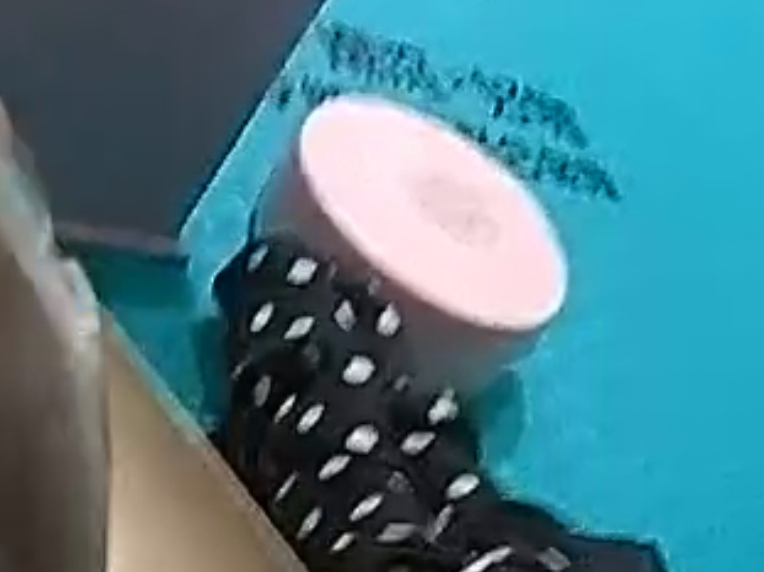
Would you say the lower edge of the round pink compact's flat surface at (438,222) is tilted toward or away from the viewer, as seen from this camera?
Toward the viewer.
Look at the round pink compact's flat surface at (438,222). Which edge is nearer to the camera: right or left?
The left edge.
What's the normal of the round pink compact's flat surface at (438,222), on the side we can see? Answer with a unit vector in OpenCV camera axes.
x=0.51, y=-0.65, z=-0.56
